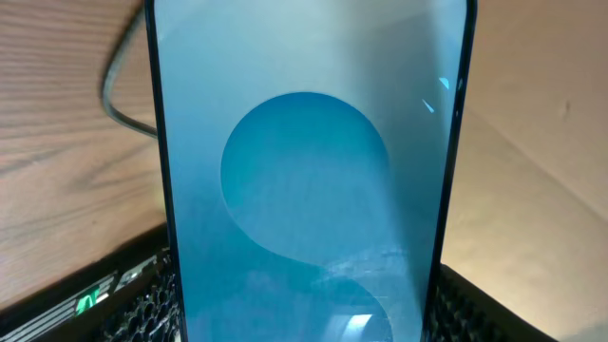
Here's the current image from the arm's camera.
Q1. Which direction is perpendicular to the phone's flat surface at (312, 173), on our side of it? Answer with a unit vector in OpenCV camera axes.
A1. x=0.00, y=0.23, z=-0.97

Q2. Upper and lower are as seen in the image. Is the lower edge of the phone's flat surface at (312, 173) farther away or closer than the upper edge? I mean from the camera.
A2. farther away

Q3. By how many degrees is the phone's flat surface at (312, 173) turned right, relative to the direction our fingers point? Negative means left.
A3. 0

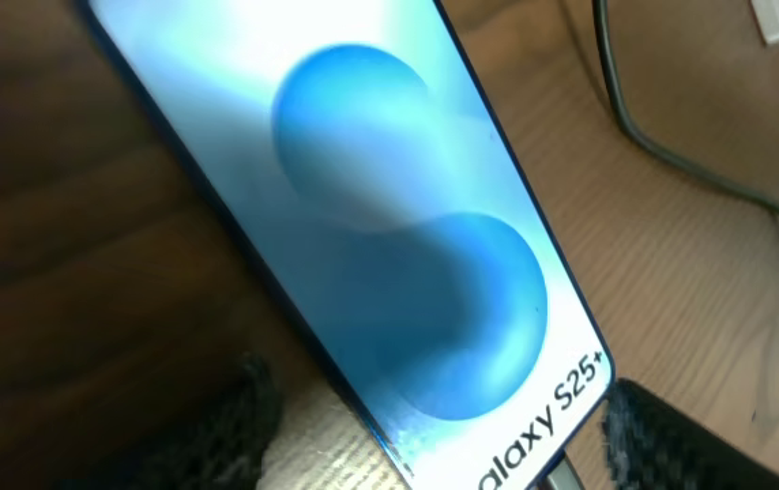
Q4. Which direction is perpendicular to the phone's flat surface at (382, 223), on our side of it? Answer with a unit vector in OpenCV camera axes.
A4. x=0.39, y=-0.03, z=-0.92

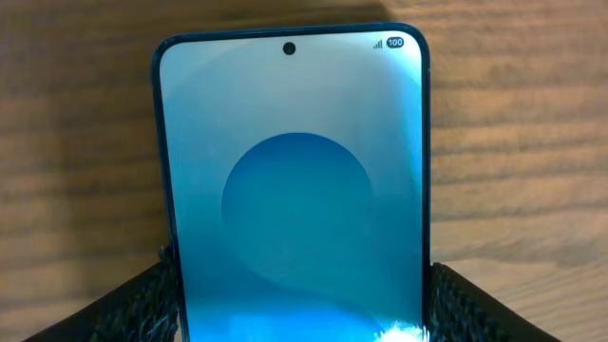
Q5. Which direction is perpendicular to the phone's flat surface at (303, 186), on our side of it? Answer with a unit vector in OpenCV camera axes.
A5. x=0.04, y=0.11, z=-0.99

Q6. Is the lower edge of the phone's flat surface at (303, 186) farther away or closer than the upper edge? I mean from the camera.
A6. farther away

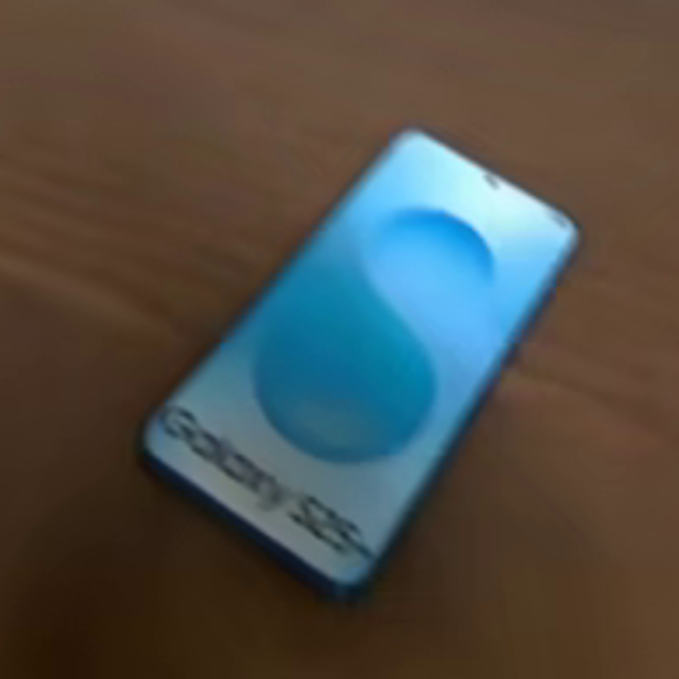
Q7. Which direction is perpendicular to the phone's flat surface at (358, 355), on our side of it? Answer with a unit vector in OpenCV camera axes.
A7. x=0.18, y=-0.51, z=-0.84

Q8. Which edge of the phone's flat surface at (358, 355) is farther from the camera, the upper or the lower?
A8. upper

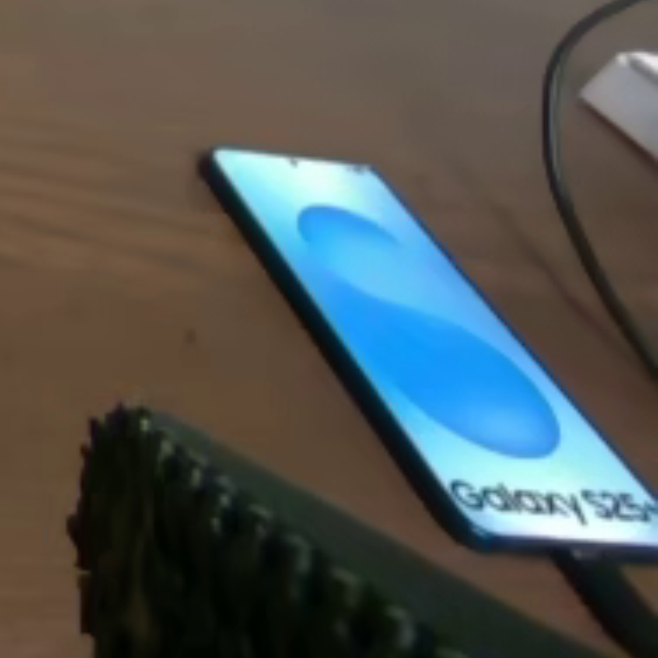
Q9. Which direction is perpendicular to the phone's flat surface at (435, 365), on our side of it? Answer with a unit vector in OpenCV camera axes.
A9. x=0.54, y=-0.64, z=-0.55

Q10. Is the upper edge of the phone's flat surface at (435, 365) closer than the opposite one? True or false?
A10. false

